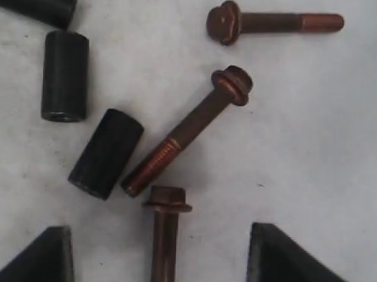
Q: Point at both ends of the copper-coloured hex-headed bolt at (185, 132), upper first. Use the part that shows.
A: (245, 72) and (126, 192)
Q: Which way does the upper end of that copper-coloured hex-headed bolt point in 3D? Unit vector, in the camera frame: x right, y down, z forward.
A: [0.67, -0.68, 0.29]
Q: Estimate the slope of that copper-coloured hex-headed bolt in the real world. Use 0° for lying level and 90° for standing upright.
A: 3 degrees.
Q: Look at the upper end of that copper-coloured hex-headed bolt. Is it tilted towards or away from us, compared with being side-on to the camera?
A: Away from us.
